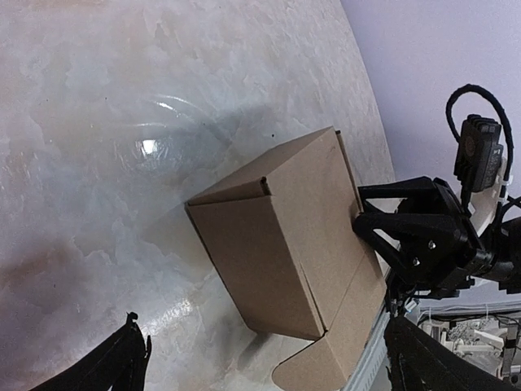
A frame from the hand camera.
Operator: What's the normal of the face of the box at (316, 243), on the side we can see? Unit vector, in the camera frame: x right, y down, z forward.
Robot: (0.74, -0.17, -0.65)
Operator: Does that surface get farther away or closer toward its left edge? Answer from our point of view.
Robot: Closer
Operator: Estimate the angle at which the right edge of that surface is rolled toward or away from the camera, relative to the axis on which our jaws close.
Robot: 49° away
